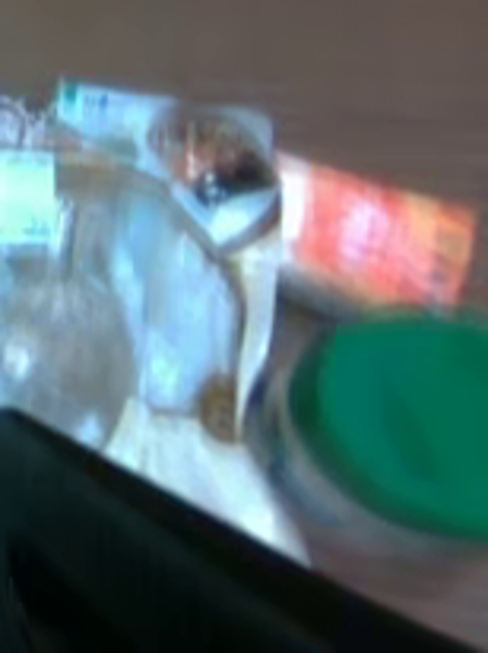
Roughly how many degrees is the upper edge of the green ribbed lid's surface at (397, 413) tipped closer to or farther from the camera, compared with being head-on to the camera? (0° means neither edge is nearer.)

18 degrees farther.

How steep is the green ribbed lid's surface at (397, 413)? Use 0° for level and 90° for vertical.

5 degrees.

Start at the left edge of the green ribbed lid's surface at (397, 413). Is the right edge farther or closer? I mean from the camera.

Farther.

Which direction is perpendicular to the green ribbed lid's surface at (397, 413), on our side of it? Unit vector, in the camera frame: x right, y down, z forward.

x=0.22, y=-0.35, z=-0.91

